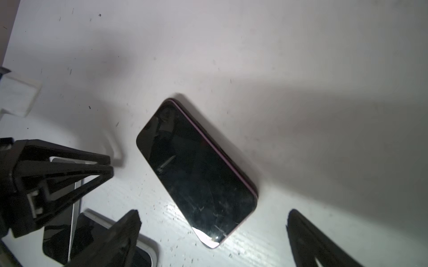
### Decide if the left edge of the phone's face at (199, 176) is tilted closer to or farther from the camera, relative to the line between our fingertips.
farther from the camera

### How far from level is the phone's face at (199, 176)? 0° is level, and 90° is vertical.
2 degrees

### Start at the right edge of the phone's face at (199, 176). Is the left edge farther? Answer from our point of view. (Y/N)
Y

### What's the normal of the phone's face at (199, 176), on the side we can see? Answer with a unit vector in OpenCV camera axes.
x=-0.34, y=-0.06, z=-0.94

